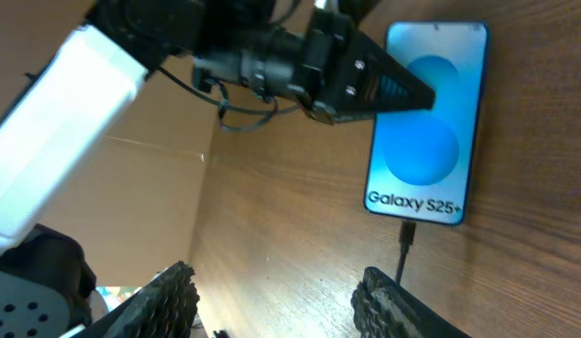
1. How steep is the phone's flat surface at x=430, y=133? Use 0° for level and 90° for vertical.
39 degrees
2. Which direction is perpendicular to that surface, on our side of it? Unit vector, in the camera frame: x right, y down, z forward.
x=-0.34, y=-0.06, z=-0.94
